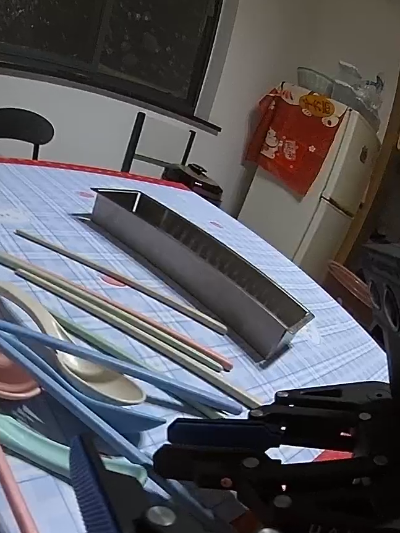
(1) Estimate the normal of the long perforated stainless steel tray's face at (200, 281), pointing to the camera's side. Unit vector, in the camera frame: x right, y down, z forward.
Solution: (-0.56, 0.20, -0.81)
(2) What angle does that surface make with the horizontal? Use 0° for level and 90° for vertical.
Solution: 82 deg
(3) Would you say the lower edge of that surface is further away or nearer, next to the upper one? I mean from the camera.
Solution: Further away
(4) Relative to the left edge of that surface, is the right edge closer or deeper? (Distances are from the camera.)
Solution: Closer
